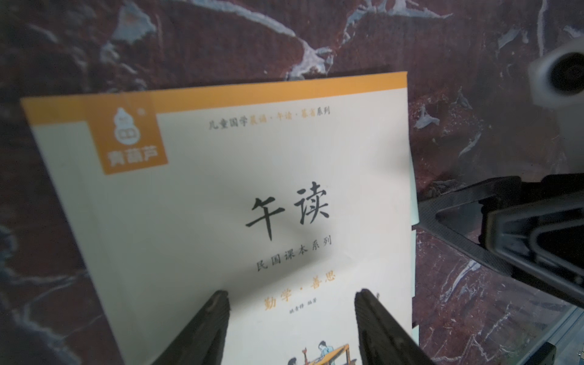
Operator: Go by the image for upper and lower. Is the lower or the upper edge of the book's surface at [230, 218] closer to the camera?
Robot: Upper
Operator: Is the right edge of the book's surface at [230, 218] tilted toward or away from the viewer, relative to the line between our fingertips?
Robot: Away
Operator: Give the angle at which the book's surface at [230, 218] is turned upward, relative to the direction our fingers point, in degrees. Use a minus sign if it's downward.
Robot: 18
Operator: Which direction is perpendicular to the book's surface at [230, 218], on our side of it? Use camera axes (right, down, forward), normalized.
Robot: [0.39, 0.15, -0.91]
